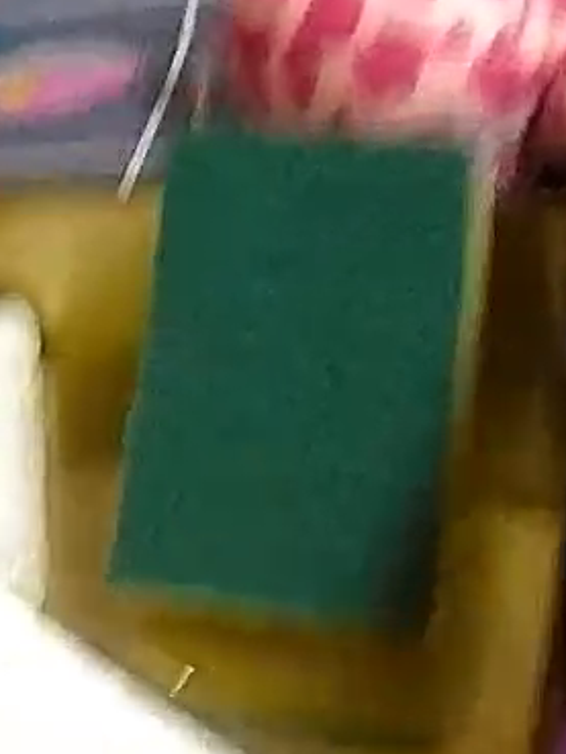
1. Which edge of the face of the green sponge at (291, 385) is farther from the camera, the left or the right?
left
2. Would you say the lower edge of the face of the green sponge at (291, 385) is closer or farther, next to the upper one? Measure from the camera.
closer
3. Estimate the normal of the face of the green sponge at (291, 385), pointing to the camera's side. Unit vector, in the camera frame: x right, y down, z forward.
(-0.26, -0.21, -0.94)
